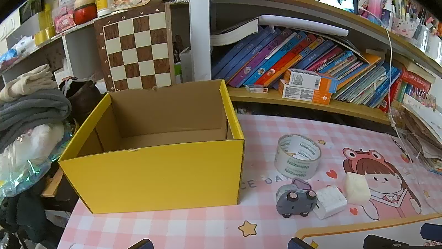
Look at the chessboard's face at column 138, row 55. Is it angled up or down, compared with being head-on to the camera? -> Down.
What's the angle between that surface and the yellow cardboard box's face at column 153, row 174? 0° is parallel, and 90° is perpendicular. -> 5°.
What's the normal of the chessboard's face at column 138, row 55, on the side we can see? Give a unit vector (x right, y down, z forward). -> x=0.01, y=0.50, z=-0.87
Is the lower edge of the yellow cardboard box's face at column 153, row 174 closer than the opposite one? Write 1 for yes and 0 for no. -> 0
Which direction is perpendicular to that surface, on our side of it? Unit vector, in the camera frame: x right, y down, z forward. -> x=0.11, y=0.51, z=-0.85
